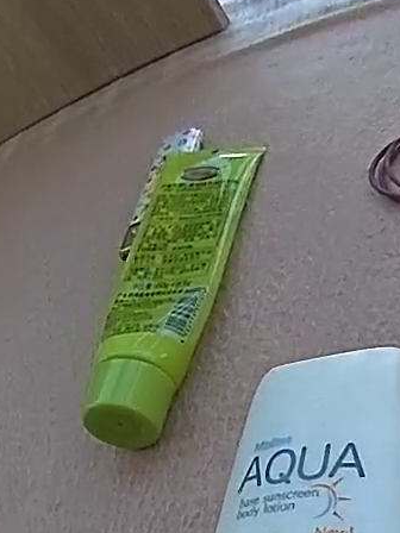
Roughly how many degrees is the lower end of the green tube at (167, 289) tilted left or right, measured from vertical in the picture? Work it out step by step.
Ends: lower (114, 445); upper (226, 136)
Result: 20° left

